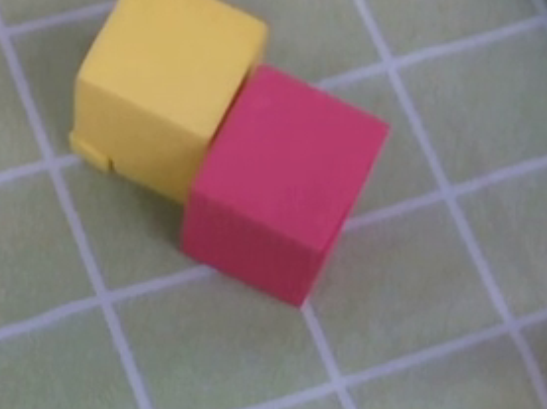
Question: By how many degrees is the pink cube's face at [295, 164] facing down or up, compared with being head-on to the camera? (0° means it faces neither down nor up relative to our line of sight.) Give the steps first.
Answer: Normal (right, down, forward): (0.13, -0.43, -0.89)
Result: Up by 28 degrees.

